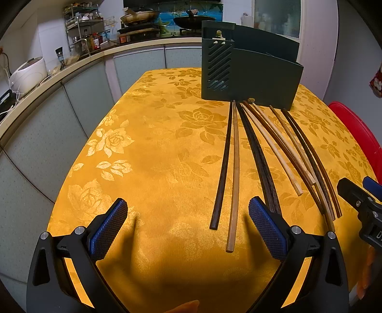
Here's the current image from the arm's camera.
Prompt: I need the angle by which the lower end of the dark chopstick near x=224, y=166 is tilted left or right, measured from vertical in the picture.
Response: 8 deg left

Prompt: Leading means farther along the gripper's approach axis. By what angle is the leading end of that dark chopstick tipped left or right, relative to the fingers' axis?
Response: 19 deg right

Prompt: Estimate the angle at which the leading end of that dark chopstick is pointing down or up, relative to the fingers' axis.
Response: 33 deg up

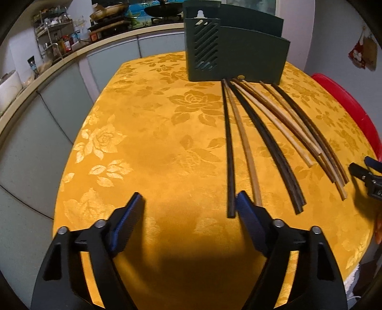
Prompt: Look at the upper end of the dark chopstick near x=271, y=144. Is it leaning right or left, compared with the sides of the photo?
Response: left

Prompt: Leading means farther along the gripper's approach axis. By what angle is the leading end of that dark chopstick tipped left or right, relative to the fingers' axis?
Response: 9 deg left

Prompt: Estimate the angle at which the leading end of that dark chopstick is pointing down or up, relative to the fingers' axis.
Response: 37 deg up

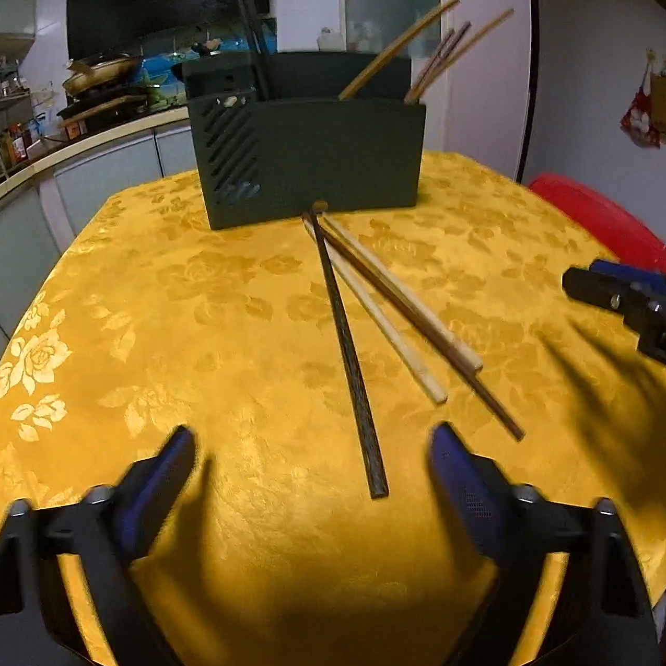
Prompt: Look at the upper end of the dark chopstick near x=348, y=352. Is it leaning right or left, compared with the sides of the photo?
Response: left

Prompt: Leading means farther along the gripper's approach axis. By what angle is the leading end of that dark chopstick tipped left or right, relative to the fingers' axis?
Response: 6 deg left

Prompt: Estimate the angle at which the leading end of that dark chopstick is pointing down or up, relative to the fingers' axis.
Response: 30 deg up

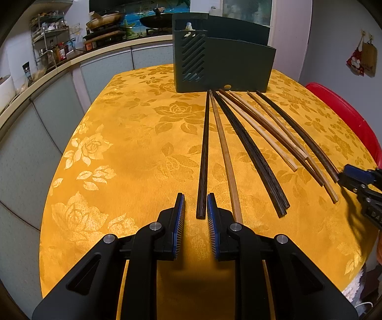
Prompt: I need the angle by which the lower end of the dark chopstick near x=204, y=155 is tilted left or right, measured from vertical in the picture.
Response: 3 deg left

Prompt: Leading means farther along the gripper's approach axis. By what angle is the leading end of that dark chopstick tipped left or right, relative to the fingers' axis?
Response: 6 deg right

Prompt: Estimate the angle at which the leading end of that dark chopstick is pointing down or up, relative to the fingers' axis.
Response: 34 deg up

